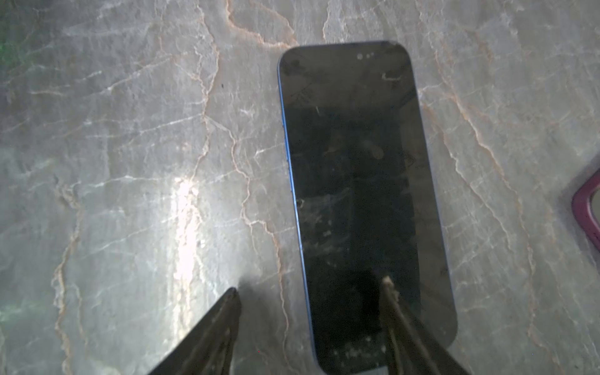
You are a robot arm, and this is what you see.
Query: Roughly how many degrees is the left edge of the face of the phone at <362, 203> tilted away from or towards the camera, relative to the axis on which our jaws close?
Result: Towards the camera by 8 degrees
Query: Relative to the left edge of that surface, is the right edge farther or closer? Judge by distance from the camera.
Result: Farther
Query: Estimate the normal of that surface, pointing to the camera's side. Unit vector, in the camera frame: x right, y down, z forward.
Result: x=0.12, y=-0.08, z=-0.99
